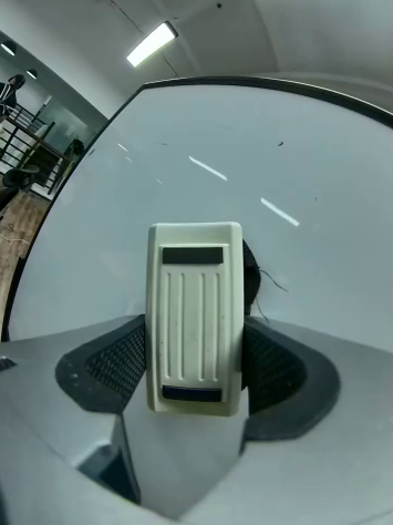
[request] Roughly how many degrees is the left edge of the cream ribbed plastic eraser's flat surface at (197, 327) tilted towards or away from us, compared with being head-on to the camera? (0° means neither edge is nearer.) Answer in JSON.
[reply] {"direction": "away", "degrees": 2}
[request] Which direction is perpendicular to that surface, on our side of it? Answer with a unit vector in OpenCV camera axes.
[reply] (-0.04, -0.06, -1.00)
